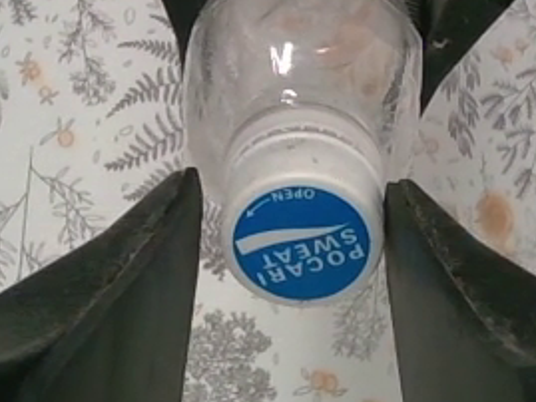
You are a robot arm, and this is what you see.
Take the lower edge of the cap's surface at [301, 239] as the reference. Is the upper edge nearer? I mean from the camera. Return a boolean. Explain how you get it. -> Normal (right, down, forward): (-0.10, 0.57, -0.82)
Result: True
